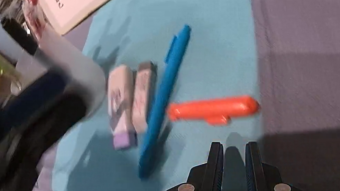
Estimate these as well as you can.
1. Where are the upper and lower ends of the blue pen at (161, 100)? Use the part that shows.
(187, 24) and (141, 177)
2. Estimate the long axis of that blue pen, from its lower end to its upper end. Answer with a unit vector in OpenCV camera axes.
[0.28, -0.92, 0.27]
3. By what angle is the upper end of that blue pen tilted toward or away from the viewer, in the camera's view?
16 degrees away from the viewer
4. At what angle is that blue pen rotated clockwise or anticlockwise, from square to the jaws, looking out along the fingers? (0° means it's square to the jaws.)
13 degrees clockwise
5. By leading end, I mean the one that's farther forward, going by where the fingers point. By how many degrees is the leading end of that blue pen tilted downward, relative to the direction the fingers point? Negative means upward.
-54
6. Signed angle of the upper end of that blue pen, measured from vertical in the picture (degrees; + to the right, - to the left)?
16
